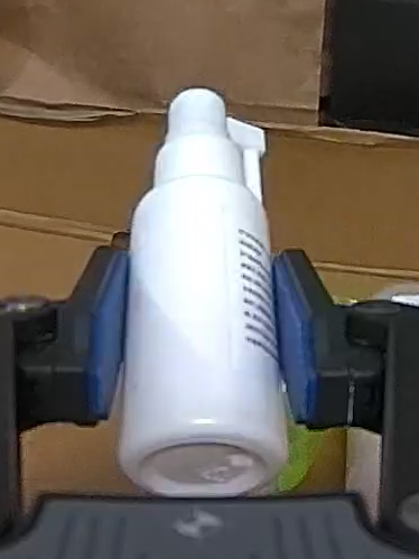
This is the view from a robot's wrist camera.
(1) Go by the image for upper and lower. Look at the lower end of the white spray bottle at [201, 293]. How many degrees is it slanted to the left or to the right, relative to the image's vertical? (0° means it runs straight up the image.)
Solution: 0 degrees
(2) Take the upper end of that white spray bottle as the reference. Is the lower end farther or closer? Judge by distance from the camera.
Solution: closer
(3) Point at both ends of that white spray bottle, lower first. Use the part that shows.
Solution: [201, 497] and [201, 88]
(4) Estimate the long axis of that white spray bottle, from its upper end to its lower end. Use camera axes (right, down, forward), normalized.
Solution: x=0.01, y=0.72, z=-0.70
